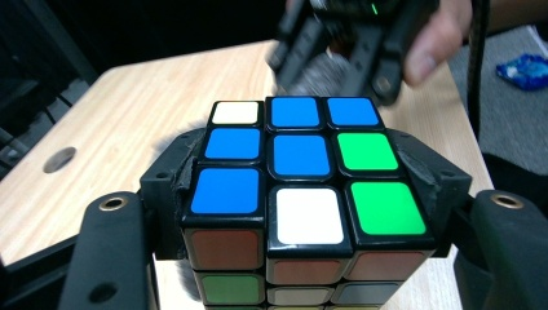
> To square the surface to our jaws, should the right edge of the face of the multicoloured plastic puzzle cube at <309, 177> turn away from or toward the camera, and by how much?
0°
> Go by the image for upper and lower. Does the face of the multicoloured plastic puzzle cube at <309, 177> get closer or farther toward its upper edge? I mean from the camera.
farther
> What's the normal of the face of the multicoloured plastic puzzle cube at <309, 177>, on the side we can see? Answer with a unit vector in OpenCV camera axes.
x=0.00, y=-0.67, z=-0.74
